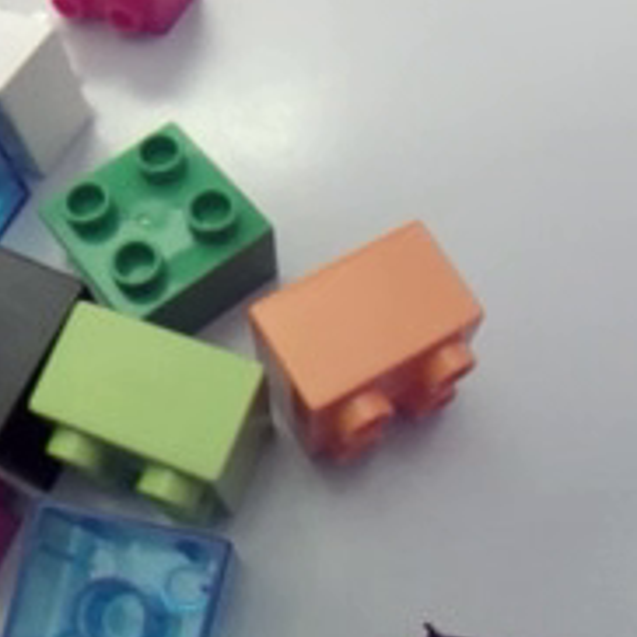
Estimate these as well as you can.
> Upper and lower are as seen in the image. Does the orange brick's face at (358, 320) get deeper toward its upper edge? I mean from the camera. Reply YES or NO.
YES
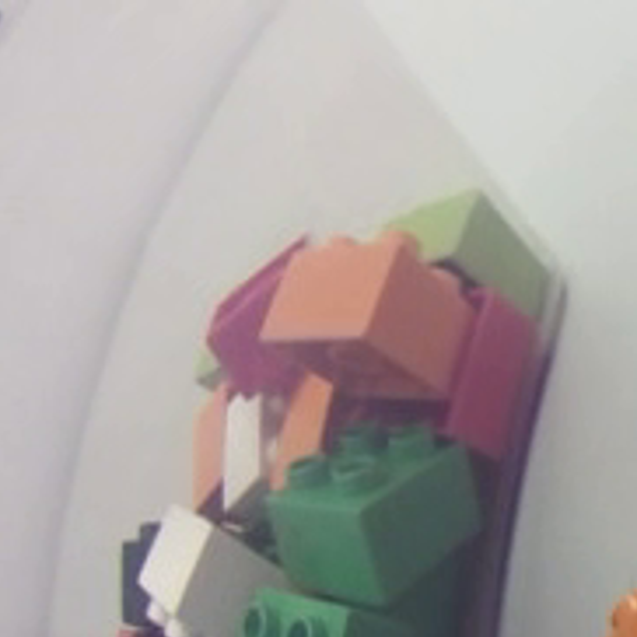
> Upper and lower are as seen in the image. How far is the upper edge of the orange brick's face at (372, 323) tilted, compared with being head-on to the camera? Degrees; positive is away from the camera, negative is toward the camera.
8
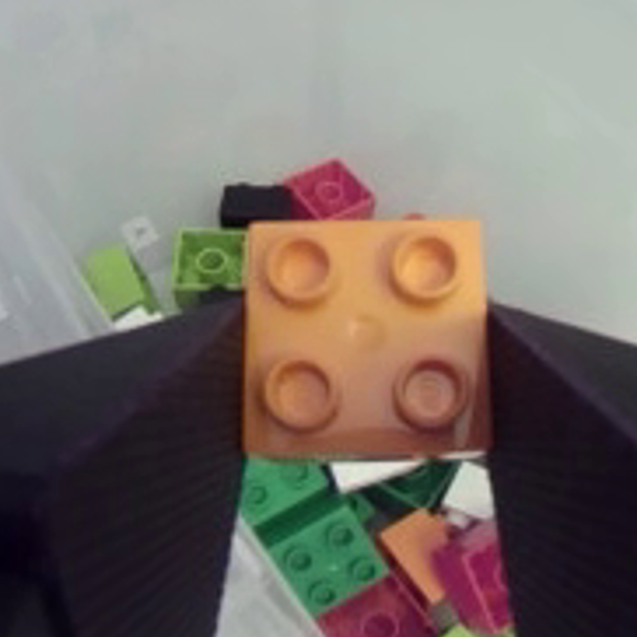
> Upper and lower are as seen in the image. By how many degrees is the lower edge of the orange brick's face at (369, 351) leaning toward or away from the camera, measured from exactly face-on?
Toward by 5 degrees
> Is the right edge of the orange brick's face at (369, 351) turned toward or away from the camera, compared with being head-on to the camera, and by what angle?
Toward by 2 degrees
